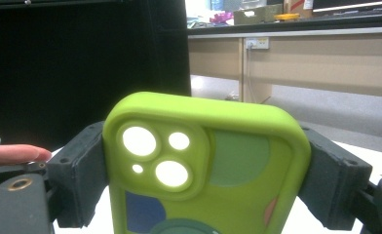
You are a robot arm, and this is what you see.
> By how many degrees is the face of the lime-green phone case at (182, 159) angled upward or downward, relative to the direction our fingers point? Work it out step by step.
Normal (right, down, forward): [-0.05, 0.30, -0.95]
Fingers: [-0.07, -0.29, 0.95]
Result: 1° down
